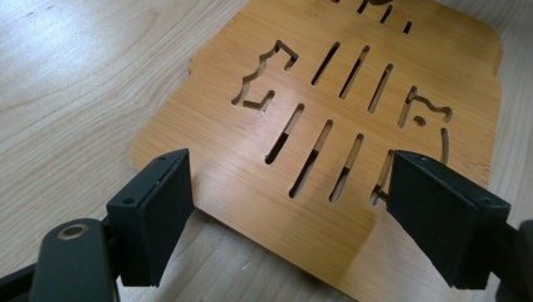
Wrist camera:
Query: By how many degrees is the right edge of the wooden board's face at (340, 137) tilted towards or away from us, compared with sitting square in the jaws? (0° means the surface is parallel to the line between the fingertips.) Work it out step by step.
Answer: Normal (right, down, forward): [0.09, -0.40, -0.91]
Line between the fingertips: [1.00, 0.00, 0.00]
Result: Away from us by 5°
